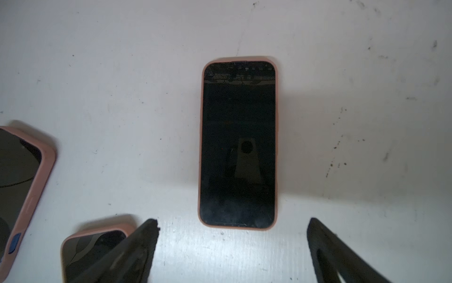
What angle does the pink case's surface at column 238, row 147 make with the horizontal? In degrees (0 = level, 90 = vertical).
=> 1°.
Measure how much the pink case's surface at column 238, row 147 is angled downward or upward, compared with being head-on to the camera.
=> 1° upward.
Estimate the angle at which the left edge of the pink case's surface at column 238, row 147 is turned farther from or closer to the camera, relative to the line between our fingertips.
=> 5° farther from the camera.
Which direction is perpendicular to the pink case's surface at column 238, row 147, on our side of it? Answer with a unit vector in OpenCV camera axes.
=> [-0.11, -0.05, -0.99]
